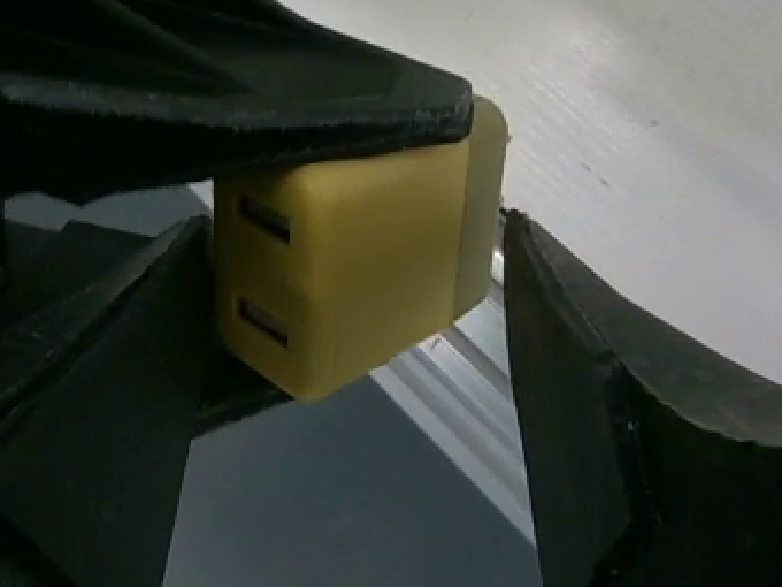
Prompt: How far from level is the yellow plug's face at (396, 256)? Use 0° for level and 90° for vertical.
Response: 78°.

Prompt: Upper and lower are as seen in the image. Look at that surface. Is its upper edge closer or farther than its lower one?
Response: Closer.

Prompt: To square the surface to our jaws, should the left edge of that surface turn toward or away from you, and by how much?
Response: Turn it away from me by 42°.

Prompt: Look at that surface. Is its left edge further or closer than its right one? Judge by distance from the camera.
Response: Closer.

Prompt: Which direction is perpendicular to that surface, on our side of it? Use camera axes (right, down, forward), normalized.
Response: [0.67, 0.44, -0.60]

